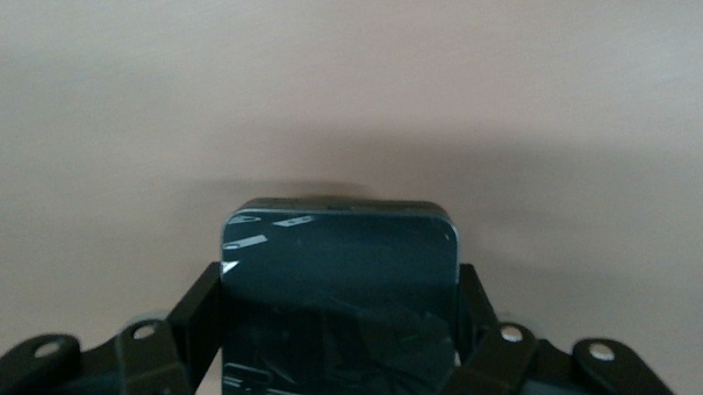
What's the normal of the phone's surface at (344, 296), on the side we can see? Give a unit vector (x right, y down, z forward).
x=-0.08, y=0.21, z=-0.97
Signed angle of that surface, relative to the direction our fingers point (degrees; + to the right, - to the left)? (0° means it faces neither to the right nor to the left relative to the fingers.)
-2
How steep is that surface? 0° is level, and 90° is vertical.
5°.
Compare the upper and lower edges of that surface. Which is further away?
Lower.
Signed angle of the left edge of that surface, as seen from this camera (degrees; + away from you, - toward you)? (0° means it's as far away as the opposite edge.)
6
